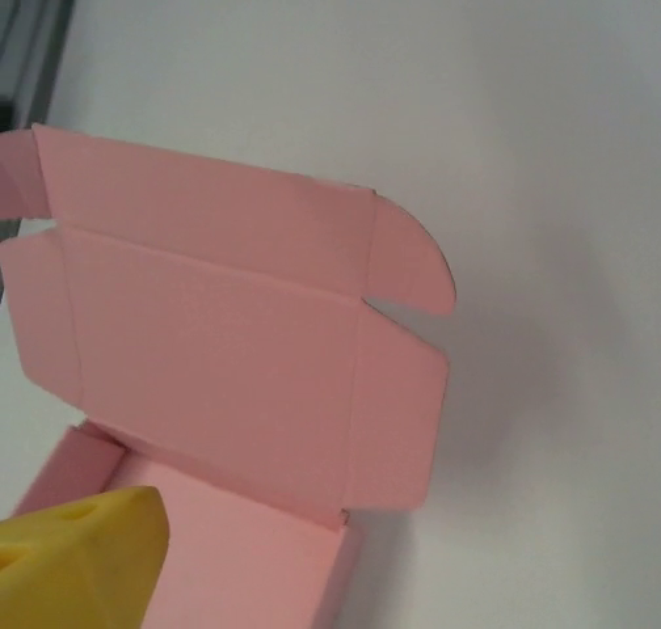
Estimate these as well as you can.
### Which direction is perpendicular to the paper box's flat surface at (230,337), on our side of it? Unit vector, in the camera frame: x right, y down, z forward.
x=-0.51, y=0.33, z=-0.80

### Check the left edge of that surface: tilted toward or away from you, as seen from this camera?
away

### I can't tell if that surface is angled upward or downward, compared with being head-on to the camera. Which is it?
down

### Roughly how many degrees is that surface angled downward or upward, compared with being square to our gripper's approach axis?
6 degrees up

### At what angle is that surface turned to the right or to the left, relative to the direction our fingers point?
21 degrees left

